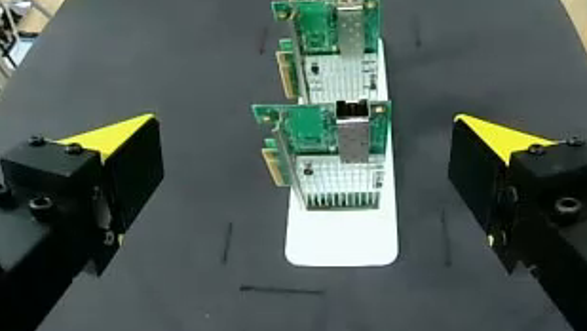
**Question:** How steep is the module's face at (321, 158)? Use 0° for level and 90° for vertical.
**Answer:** 87°

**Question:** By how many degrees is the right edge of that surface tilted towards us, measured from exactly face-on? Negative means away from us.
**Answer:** 0

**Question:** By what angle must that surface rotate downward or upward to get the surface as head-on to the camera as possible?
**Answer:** turn it upward by 60°

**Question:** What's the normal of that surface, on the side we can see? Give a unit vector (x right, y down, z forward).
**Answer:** (-0.05, 0.87, -0.49)

